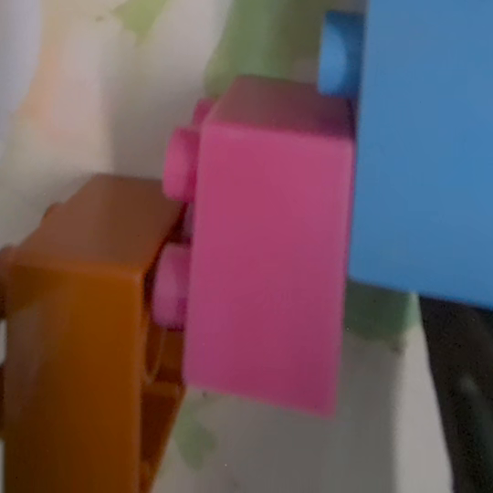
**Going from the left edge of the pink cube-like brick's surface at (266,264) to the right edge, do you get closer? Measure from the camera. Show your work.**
Normal (right, down, forward): [-0.21, 0.39, -0.90]
Result: Yep

